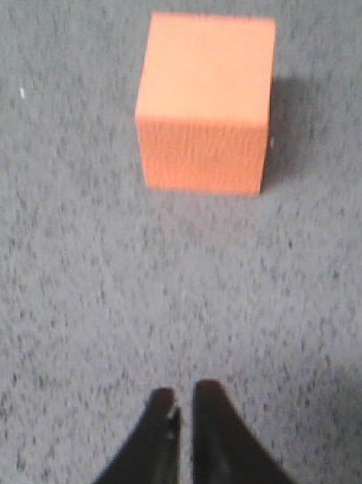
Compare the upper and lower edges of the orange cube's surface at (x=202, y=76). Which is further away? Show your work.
Normal (right, down, forward): x=-0.03, y=-0.47, z=-0.88
Result: Upper.
